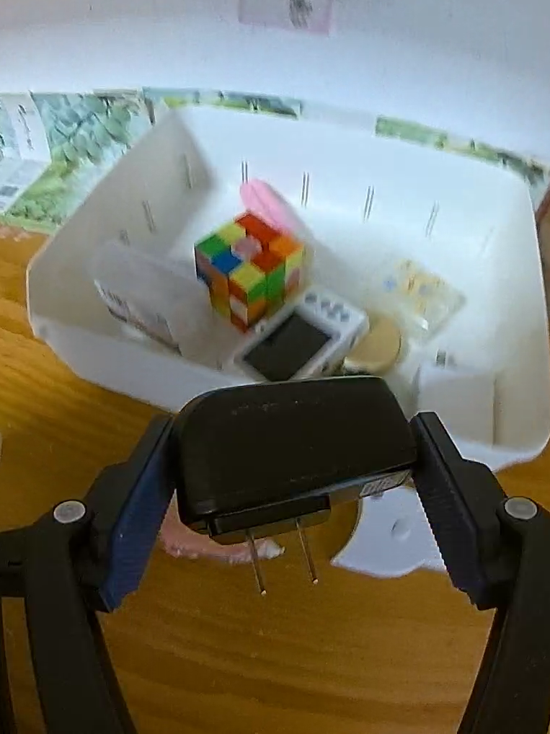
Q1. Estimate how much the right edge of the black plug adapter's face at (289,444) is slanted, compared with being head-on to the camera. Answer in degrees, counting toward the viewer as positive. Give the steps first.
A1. Normal (right, down, forward): [-0.05, -0.55, -0.83]
Result: 2

